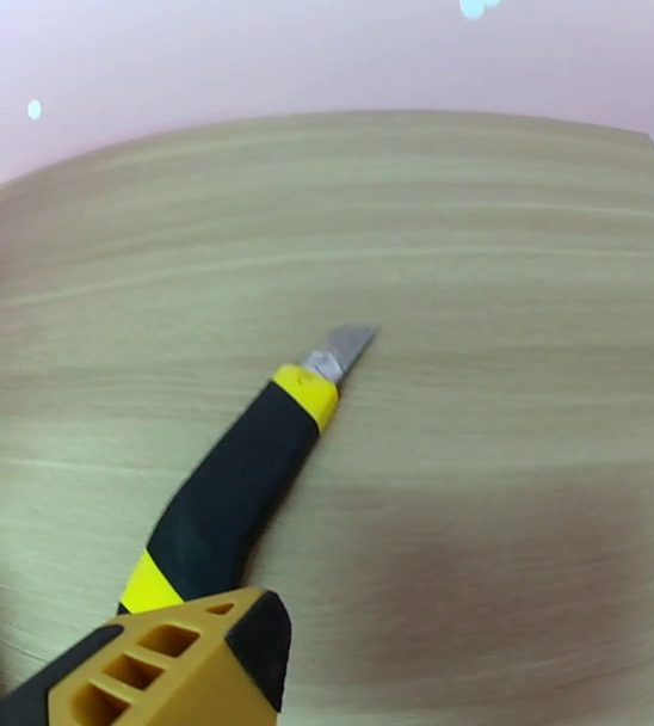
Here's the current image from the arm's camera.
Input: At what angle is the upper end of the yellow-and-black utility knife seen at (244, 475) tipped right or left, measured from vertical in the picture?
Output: 36 deg right.
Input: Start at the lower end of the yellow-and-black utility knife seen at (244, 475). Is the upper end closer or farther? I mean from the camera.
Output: Farther.
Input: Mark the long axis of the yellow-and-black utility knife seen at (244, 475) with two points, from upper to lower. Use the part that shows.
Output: (366, 320) and (142, 631)
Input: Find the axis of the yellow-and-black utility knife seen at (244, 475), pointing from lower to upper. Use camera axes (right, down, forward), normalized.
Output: (0.53, -0.62, 0.58)
